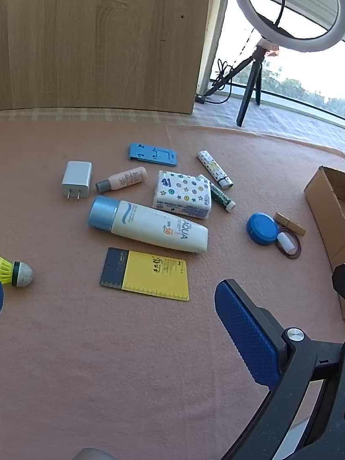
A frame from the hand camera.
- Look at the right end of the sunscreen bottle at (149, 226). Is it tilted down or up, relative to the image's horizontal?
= Down
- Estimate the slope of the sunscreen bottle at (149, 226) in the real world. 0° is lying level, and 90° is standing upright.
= 3°
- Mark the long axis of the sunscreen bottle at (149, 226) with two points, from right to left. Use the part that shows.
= (208, 242) and (89, 209)
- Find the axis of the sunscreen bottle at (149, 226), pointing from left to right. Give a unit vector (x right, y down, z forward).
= x=0.95, y=0.26, z=0.18
